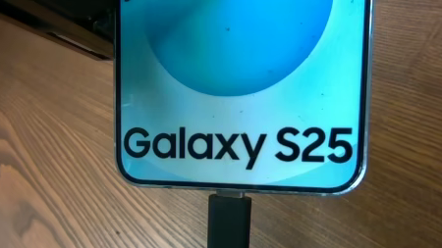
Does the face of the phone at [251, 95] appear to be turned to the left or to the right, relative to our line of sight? To the left.
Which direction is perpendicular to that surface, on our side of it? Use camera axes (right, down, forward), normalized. (-0.23, -0.04, -0.97)
